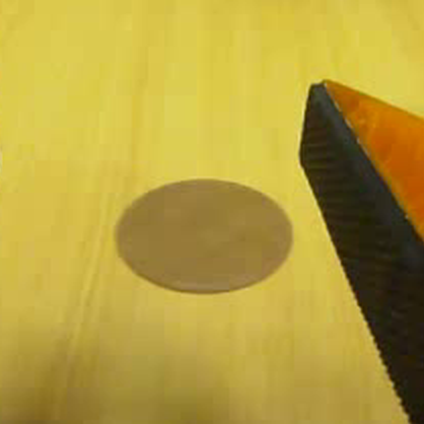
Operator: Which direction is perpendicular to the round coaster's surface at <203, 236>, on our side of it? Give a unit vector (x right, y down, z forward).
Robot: (0.06, -0.59, -0.81)
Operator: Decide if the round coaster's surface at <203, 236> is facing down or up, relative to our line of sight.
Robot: Up.
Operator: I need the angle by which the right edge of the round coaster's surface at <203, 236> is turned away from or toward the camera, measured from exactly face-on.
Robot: 4° away.
